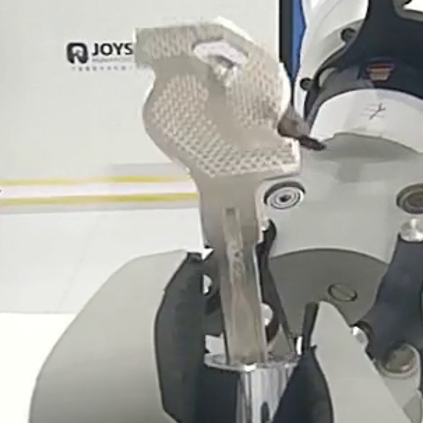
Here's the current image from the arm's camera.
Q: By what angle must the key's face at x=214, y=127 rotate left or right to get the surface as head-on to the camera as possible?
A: turn it 9 deg right
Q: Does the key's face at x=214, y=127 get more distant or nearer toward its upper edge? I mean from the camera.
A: more distant
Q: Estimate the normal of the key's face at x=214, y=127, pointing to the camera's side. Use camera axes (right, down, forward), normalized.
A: [-0.16, -0.10, -0.98]
